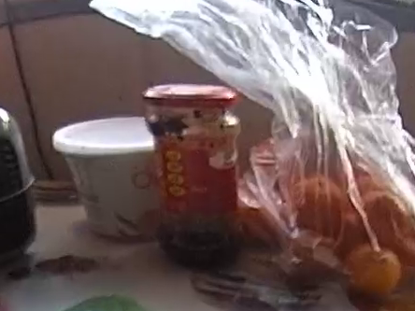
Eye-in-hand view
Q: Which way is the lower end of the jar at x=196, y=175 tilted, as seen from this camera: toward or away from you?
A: away
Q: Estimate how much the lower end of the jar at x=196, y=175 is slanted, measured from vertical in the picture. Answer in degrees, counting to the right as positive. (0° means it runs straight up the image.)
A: 4
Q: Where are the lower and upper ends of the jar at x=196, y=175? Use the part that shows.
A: x=200, y=267 and x=188, y=84
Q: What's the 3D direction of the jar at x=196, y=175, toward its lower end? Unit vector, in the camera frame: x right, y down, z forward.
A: (0.01, 0.97, 0.25)
